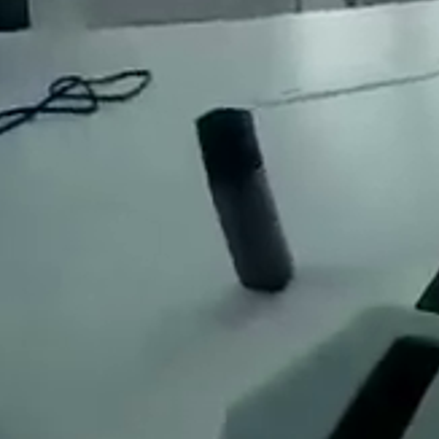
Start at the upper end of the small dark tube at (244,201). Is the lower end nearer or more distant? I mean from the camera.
More distant.
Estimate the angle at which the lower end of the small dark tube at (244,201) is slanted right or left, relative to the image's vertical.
Right by 15 degrees.
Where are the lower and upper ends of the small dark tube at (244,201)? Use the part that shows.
(273,293) and (224,107)
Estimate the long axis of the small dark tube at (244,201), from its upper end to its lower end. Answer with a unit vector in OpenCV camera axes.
[0.20, 0.86, 0.47]
